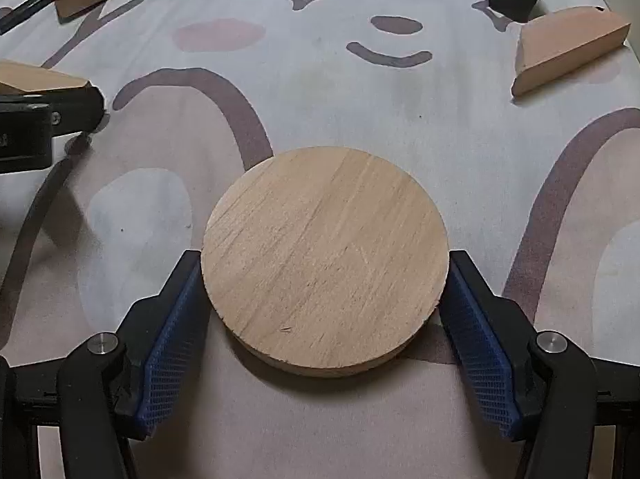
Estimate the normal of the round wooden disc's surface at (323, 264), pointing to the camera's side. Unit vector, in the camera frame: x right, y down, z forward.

x=-0.04, y=-0.45, z=-0.89

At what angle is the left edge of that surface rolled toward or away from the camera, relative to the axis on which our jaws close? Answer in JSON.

{"direction": "away", "degrees": 2}

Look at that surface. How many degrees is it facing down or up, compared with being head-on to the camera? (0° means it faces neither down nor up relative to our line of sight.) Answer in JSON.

{"direction": "up", "degrees": 23}

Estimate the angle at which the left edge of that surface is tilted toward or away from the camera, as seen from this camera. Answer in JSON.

{"direction": "away", "degrees": 2}

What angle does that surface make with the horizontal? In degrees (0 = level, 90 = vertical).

3 degrees

